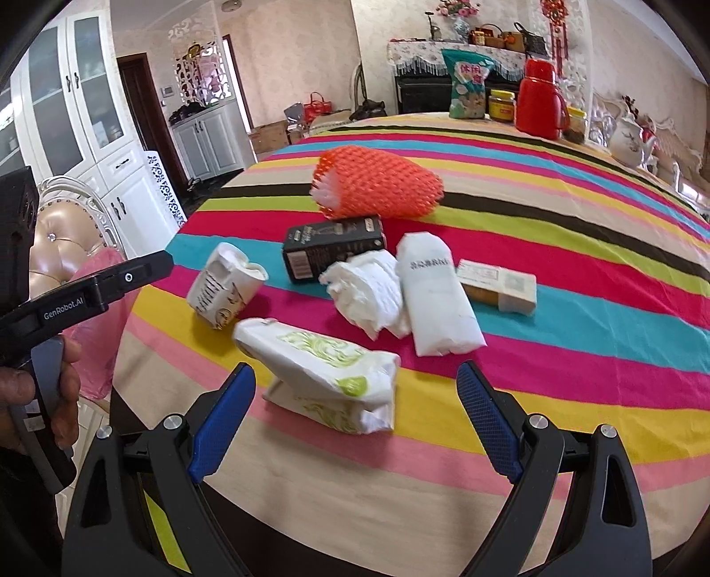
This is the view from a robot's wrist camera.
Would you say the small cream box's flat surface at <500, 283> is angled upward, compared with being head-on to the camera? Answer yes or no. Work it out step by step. Normal (right, down, forward): [-0.16, -0.69, -0.71]
Result: yes
